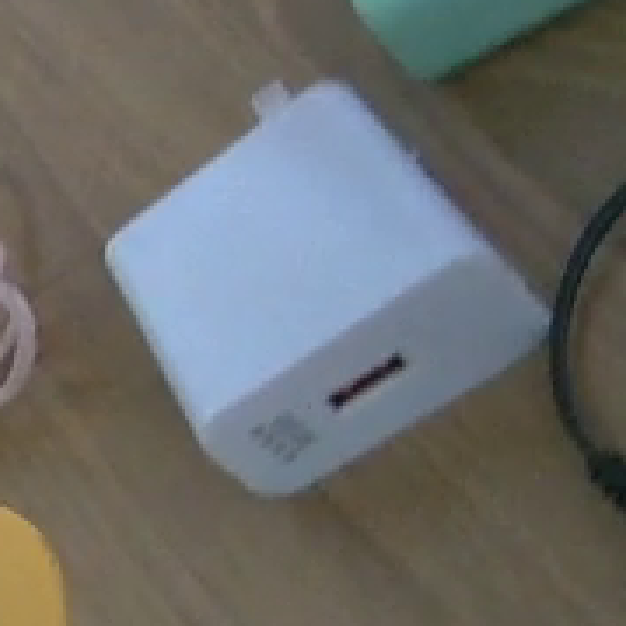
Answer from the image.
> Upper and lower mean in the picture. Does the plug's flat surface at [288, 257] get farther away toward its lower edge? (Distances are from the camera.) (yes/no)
no
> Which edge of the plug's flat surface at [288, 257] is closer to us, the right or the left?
right
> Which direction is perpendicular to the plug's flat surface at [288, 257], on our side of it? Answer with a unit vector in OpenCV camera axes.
[-0.46, -0.49, -0.74]
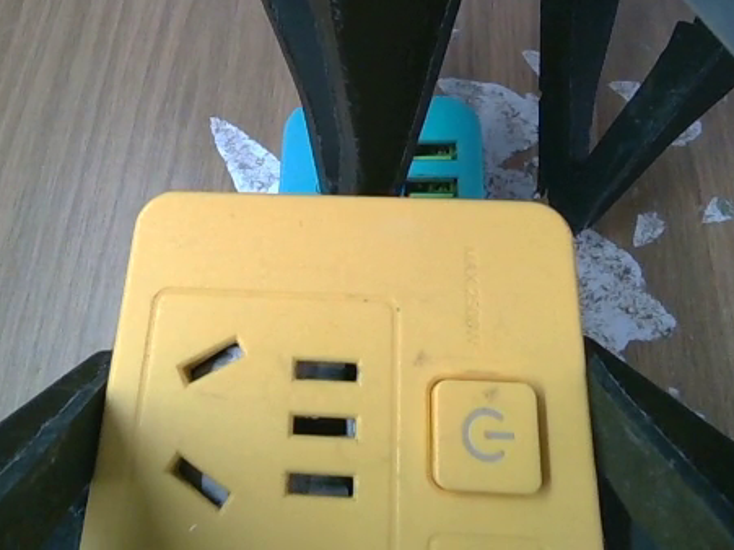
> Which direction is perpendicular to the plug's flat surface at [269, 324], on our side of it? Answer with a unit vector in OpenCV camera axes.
[0.02, -0.20, -0.98]
